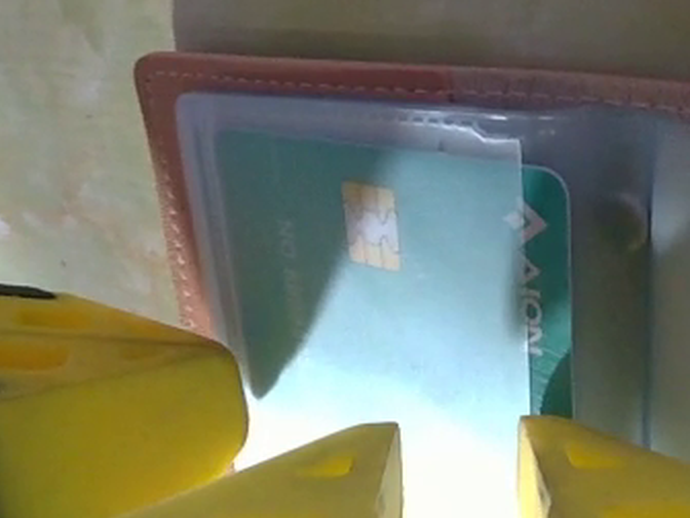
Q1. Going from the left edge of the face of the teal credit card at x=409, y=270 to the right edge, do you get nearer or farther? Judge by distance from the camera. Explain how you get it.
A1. Normal (right, down, forward): (-0.65, 0.37, -0.66)
Result: Nearer

